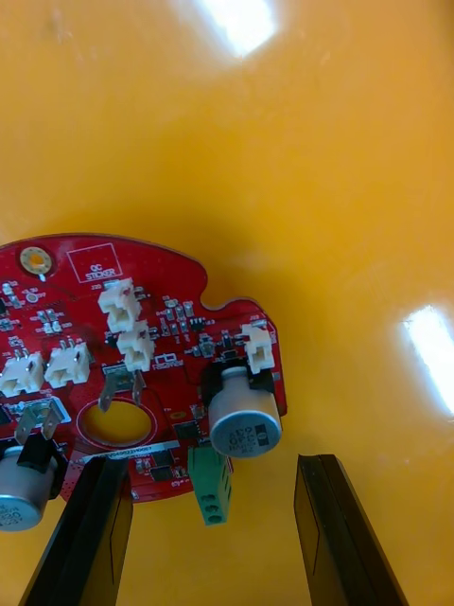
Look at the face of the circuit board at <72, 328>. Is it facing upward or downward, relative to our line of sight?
down
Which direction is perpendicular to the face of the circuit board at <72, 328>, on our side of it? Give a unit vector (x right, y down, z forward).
[0.09, 0.53, -0.84]
